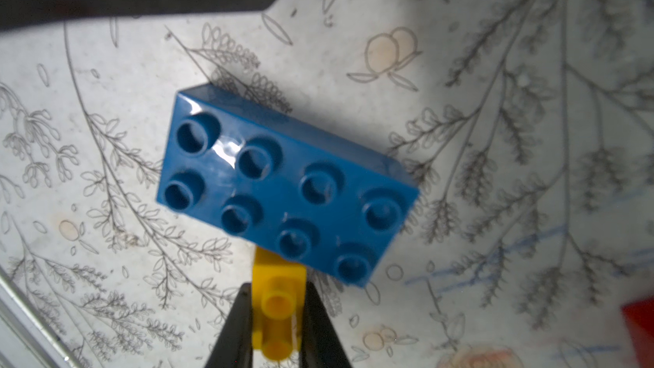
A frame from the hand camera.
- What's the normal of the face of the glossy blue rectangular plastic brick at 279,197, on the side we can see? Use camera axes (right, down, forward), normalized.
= [0.05, 0.40, -0.91]
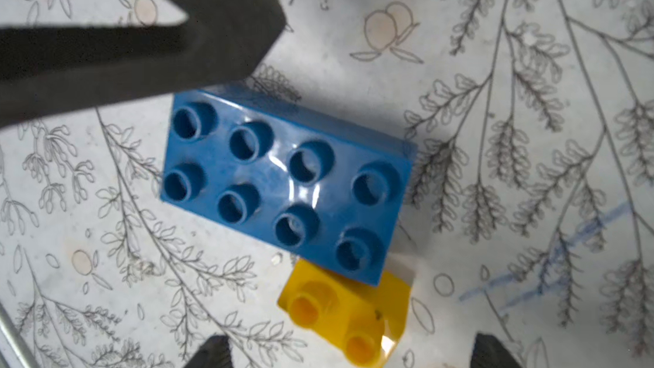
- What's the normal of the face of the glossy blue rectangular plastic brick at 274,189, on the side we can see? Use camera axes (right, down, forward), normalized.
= [-0.29, 0.27, -0.92]
